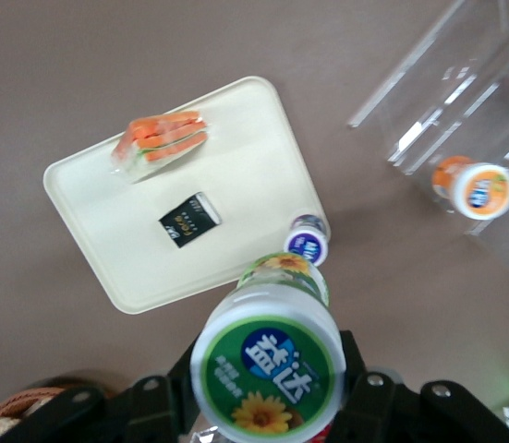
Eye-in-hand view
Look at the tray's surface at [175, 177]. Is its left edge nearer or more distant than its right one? more distant
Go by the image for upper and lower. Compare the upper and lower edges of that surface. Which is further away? lower
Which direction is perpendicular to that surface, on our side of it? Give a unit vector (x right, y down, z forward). [-0.18, 0.29, -0.94]
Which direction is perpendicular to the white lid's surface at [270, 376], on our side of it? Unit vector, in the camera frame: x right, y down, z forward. [-0.16, 0.13, -0.98]
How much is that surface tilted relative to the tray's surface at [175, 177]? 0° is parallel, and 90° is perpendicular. 10 degrees
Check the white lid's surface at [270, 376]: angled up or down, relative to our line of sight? down
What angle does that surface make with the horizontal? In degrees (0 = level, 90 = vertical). 9 degrees
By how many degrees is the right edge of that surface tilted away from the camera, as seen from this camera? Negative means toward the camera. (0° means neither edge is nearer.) -7
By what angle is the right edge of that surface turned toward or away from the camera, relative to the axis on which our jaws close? toward by 2 degrees
